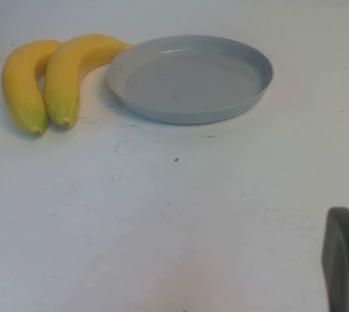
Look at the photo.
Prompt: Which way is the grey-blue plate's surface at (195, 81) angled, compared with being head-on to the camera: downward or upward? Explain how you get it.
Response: Normal (right, down, forward): [-0.04, -0.74, -0.67]
Result: up

